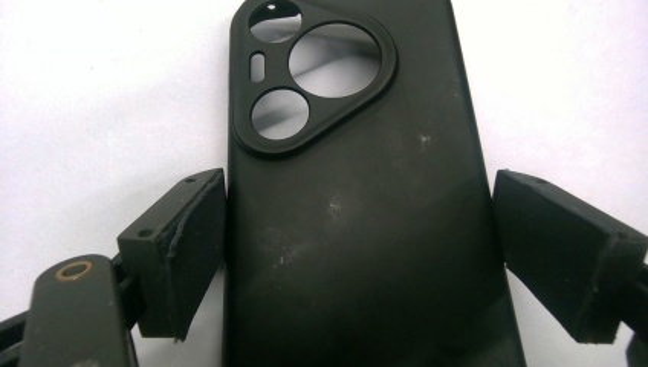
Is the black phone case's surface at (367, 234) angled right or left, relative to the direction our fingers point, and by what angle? 2° left
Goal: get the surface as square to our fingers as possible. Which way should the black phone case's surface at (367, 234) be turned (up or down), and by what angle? Turn it 32° down
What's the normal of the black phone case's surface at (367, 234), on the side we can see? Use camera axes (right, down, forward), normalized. [-0.03, -0.25, -0.97]
